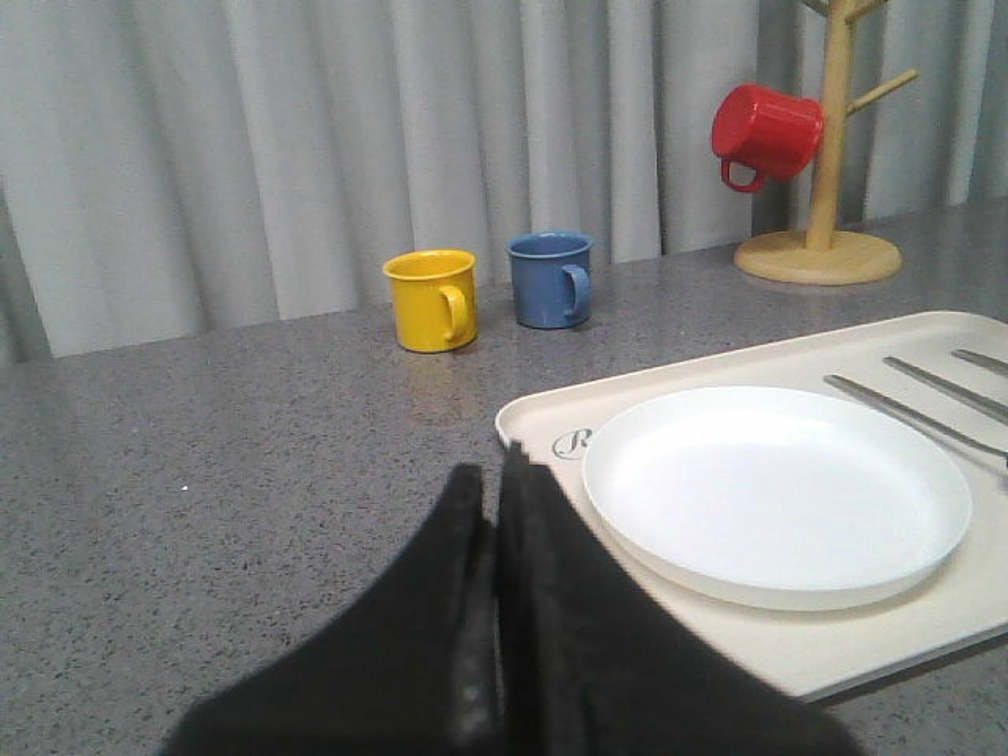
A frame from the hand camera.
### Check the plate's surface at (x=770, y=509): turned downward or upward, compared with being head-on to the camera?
upward

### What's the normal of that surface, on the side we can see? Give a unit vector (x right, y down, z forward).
x=-0.10, y=-0.90, z=-0.42

